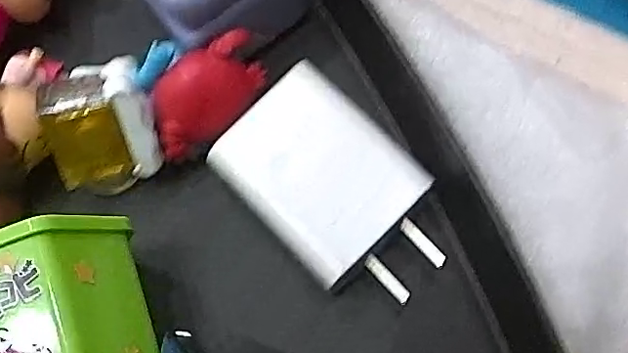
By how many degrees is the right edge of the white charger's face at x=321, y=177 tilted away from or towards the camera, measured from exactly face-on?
towards the camera by 6°
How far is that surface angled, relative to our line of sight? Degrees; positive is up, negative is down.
16
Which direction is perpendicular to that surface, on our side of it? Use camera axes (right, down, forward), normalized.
[-0.10, -0.27, -0.96]
